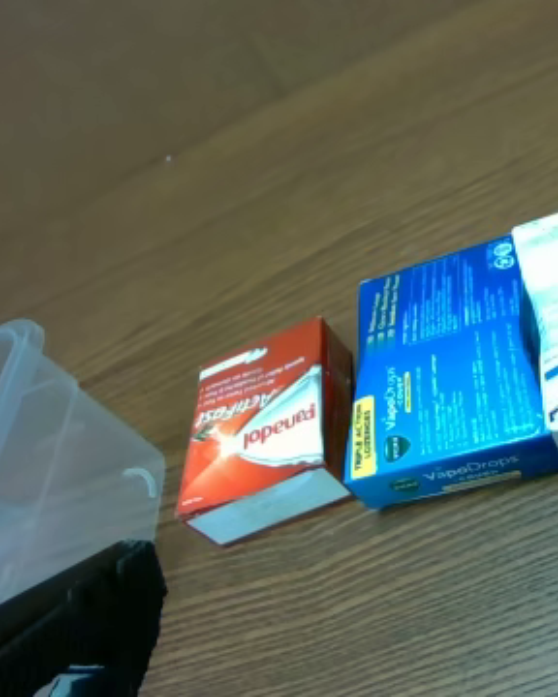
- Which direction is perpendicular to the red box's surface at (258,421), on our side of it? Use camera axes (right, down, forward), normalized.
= x=-0.55, y=-0.58, z=-0.60
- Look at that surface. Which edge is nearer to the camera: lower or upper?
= The lower edge.
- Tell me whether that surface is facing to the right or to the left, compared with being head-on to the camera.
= To the left.
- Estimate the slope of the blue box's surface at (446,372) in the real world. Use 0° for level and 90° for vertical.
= 1°.
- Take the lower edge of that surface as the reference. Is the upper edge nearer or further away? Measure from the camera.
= Further away.
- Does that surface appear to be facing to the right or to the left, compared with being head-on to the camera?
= To the left.
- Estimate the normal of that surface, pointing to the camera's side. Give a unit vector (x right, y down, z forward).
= x=-0.53, y=-0.60, z=-0.60
